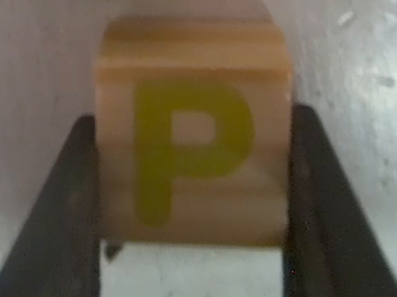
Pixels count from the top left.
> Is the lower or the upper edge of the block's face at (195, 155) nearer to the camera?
upper
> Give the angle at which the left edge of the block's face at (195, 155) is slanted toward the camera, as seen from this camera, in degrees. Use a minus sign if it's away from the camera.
0
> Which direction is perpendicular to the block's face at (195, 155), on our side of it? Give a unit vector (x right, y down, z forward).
x=0.00, y=0.51, z=-0.86
